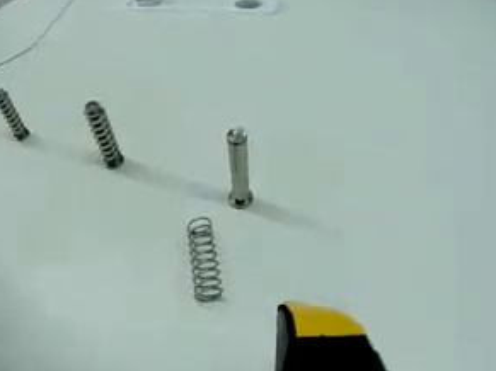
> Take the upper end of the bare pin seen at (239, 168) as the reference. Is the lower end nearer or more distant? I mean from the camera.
More distant
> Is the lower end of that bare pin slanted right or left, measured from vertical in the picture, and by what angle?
4° right
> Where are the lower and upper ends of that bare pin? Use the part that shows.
(241, 208) and (235, 128)
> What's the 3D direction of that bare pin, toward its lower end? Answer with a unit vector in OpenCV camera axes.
[0.02, 0.65, 0.76]
